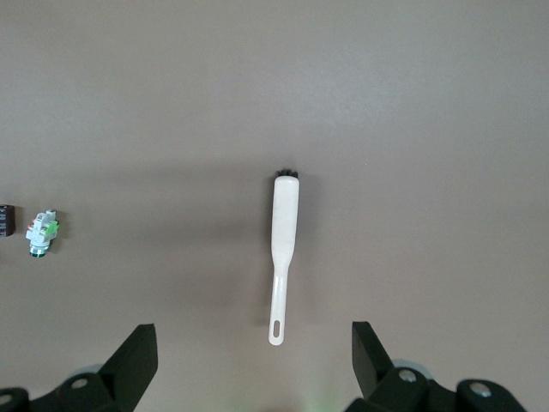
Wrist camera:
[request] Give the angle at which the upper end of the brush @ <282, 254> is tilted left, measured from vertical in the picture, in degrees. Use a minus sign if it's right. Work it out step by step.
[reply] Ends: upper <288, 169>; lower <275, 345>
Result: -4
